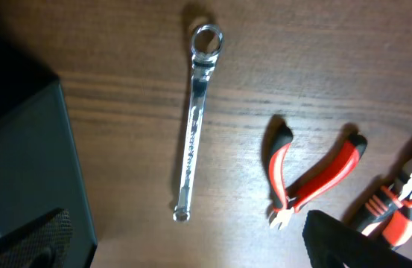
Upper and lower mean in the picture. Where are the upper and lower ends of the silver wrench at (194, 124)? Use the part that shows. (208, 24) and (180, 222)
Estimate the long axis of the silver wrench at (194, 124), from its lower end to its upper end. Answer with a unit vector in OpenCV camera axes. (0.14, -0.85, -0.51)
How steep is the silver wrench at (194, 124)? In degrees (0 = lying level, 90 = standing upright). 1 degree
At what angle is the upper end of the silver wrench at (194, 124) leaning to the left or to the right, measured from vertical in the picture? right by 8 degrees
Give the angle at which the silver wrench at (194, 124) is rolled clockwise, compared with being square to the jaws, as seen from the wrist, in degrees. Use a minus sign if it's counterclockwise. 6
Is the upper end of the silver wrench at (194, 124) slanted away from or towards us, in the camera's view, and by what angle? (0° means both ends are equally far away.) towards by 34 degrees
